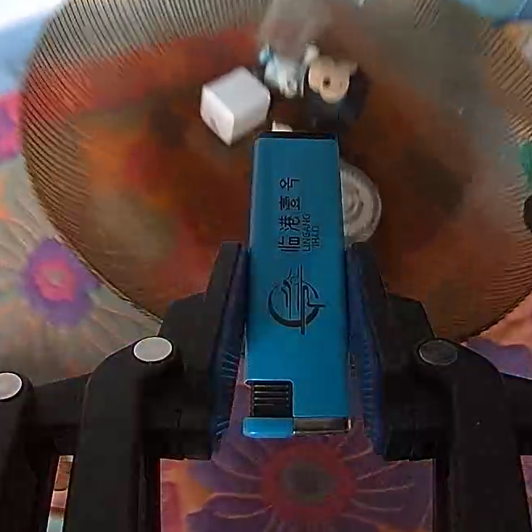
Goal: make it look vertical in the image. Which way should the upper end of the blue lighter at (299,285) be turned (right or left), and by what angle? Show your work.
Ends: upper (297,131); lower (300,438)
Result: Turn it 1 degree right.
